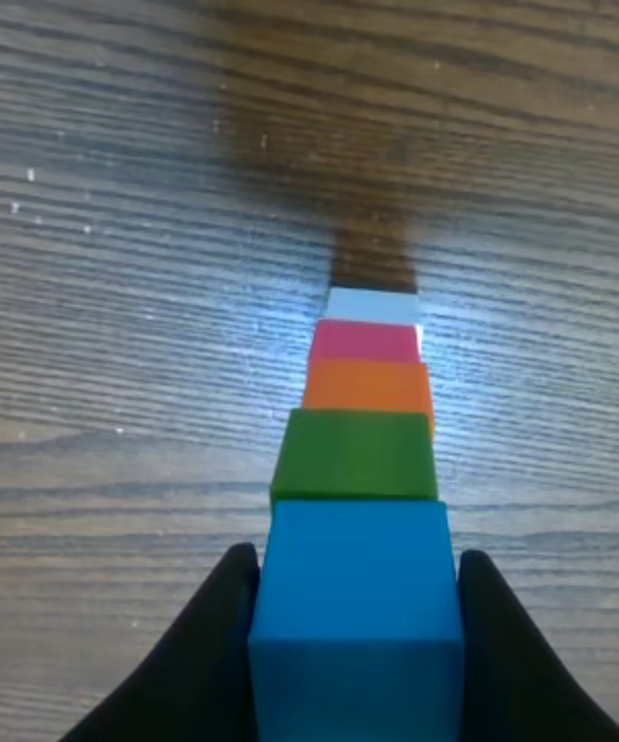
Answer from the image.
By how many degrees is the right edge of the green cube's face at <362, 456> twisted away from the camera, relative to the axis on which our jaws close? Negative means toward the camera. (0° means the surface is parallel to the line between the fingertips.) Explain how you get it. Normal (right, down, forward): [0.04, -0.83, -0.55]
Line between the fingertips: [1.00, 0.02, -0.09]
Result: 4
